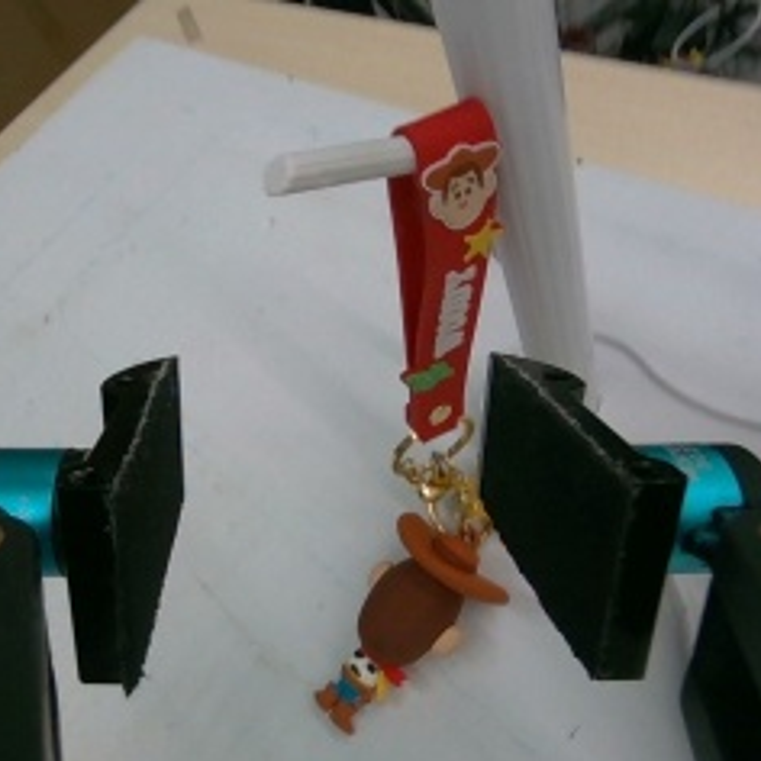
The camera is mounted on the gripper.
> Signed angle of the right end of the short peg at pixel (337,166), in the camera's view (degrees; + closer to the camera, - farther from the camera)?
-40
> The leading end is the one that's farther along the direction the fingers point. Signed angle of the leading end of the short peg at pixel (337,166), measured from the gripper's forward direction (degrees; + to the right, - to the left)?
56
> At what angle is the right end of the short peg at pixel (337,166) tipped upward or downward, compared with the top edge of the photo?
up by 10°
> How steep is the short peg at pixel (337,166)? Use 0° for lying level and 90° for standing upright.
34°
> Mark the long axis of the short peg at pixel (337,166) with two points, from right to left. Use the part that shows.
(412,152) and (264,179)
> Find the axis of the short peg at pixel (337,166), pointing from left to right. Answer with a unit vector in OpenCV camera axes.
(0.73, -0.29, 0.62)
